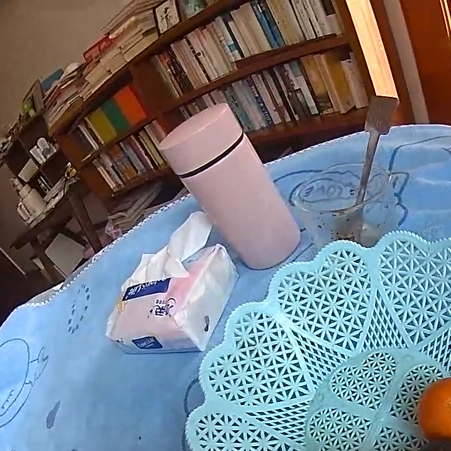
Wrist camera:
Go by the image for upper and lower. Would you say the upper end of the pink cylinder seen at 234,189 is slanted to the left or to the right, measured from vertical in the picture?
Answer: Left.
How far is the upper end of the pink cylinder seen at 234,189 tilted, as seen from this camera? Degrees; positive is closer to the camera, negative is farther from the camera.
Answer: 27
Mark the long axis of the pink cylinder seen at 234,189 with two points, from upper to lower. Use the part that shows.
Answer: 190,117 and 280,262
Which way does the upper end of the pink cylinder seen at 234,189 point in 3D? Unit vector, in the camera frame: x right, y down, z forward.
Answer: (-0.51, -0.71, -0.49)
